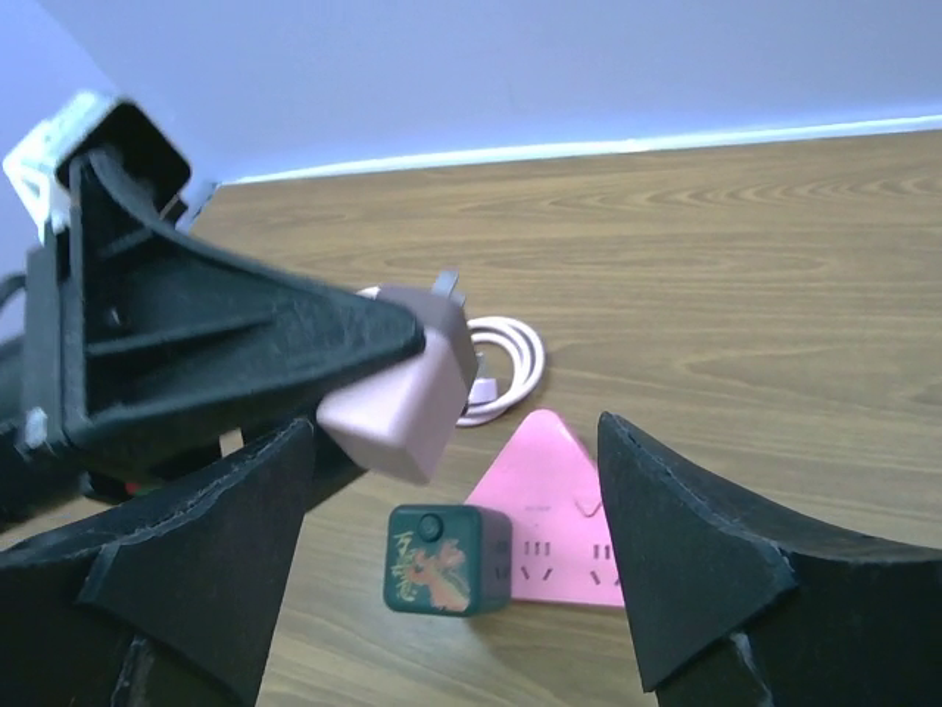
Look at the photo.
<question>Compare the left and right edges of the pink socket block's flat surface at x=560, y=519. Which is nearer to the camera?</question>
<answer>The right edge</answer>
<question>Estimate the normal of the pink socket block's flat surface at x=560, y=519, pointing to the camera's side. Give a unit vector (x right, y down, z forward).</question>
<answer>[-0.41, -0.37, -0.83]</answer>
